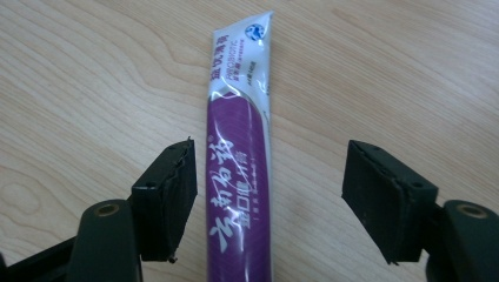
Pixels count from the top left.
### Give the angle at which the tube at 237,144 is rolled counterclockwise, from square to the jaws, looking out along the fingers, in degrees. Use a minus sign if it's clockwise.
0

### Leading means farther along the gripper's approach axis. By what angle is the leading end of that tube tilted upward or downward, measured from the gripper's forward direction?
upward by 49 degrees

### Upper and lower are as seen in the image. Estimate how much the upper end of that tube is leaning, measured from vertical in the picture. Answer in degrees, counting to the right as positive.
1

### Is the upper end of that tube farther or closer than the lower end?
farther

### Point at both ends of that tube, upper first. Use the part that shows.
239,9 and 235,281

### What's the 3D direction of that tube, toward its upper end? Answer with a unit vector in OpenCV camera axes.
(0.00, -0.92, 0.39)

